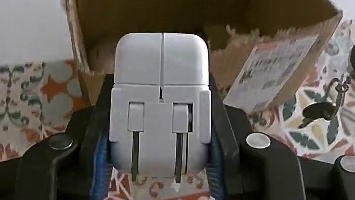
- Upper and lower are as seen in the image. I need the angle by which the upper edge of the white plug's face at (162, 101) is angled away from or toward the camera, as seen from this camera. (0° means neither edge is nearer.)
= 3 degrees away.
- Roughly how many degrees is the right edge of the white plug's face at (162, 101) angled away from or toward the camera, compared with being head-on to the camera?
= 2 degrees away.
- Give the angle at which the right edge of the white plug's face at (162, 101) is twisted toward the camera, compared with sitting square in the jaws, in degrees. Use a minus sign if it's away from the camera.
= 0
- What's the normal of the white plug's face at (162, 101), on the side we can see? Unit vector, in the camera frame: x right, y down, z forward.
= x=0.08, y=-0.06, z=-1.00
